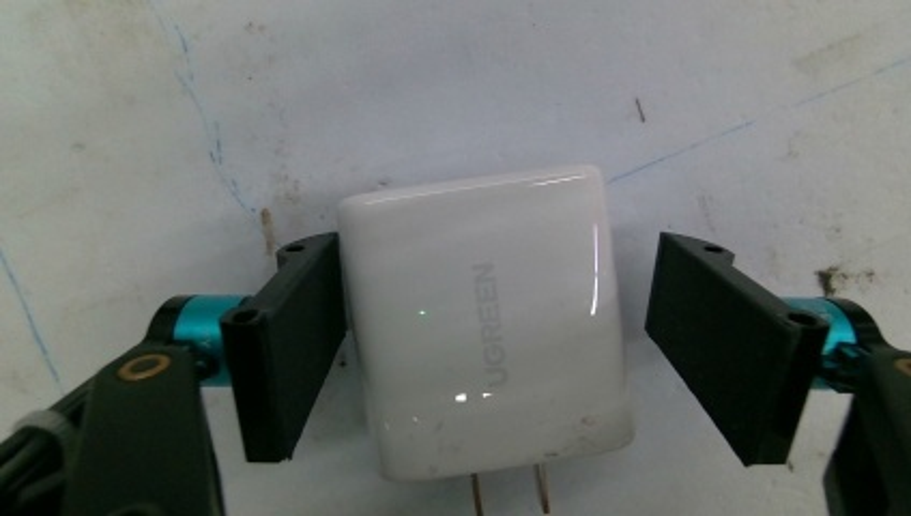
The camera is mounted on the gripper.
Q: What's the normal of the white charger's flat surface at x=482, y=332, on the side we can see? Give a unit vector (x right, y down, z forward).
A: [0.01, 0.01, -1.00]
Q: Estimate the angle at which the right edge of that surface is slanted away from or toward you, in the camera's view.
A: away by 4°
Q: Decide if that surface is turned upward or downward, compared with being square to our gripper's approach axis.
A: up
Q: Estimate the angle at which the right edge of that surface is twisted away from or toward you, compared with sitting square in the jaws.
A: away by 1°
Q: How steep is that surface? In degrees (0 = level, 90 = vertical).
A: 1°
